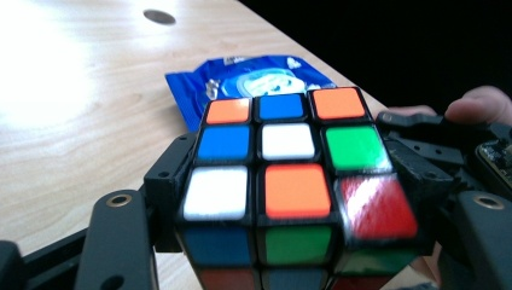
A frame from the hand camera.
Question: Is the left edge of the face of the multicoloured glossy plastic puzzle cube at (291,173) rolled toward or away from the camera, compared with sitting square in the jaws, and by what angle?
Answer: Away from the camera by 4 degrees

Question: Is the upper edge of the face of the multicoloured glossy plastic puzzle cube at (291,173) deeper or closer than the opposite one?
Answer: Deeper

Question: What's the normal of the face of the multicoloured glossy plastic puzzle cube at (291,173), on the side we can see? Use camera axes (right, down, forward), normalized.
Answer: [-0.06, -0.67, -0.74]

